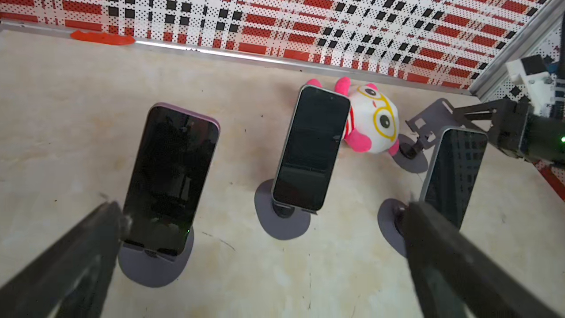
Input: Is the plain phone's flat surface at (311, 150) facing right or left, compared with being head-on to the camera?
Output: right
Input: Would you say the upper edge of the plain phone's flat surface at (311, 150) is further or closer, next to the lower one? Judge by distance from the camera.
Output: closer
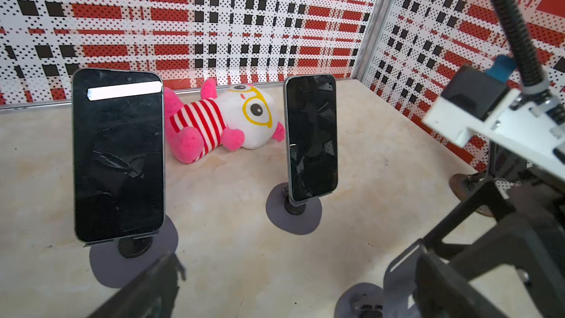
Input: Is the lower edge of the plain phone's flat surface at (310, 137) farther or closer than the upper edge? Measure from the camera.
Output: farther
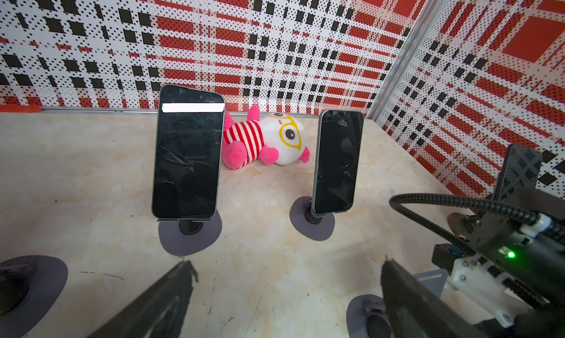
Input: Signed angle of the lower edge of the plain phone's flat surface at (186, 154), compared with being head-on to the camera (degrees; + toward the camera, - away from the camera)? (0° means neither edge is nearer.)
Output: -5
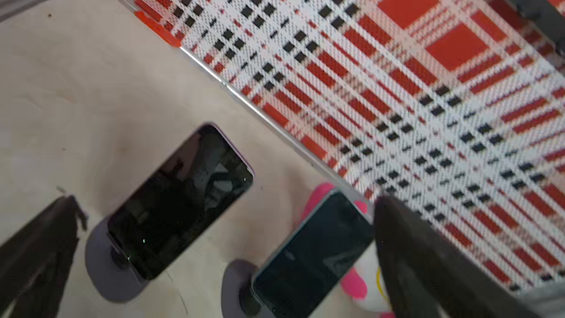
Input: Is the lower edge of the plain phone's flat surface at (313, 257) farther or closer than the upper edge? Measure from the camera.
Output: farther
